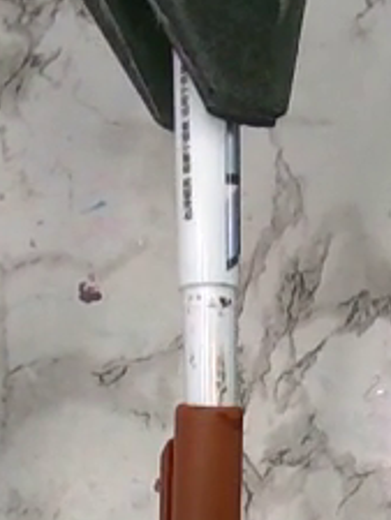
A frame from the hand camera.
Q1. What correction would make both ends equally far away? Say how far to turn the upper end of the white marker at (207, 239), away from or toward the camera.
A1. Turn it toward the camera by 12 degrees

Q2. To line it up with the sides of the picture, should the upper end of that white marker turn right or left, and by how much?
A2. Turn it right by 3 degrees

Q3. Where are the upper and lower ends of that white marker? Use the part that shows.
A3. (198, 55) and (214, 406)

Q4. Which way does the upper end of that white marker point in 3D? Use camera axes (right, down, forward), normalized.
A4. x=-0.04, y=-0.98, z=0.19

